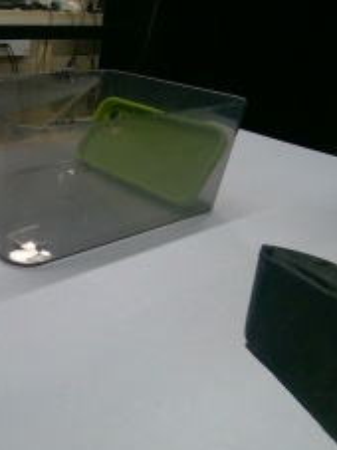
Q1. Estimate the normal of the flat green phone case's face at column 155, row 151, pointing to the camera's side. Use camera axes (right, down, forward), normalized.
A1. x=0.75, y=0.42, z=-0.51

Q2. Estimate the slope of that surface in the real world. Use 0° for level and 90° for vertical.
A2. 90°.

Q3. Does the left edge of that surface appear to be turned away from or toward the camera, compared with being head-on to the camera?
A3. Toward.

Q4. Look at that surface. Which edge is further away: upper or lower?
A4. Lower.

